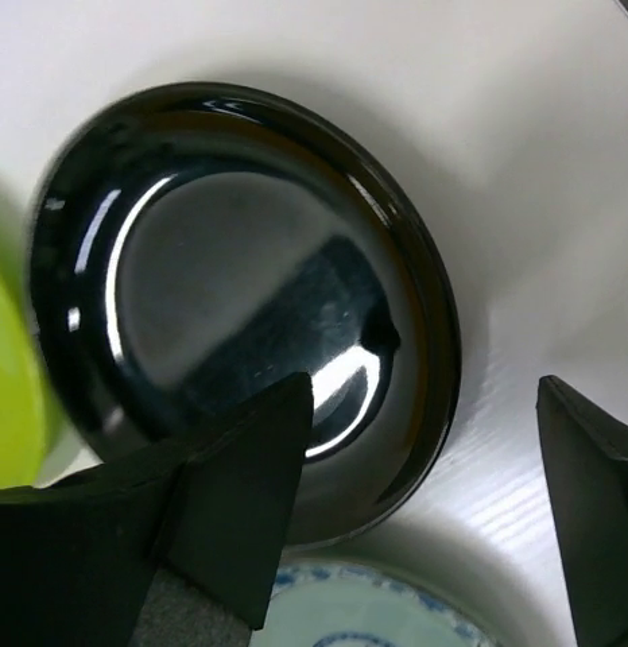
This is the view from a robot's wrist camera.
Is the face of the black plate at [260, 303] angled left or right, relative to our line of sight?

Left

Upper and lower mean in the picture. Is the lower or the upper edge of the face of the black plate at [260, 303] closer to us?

Upper

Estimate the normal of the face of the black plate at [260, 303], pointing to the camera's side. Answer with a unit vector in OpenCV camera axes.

x=-0.45, y=0.27, z=-0.85

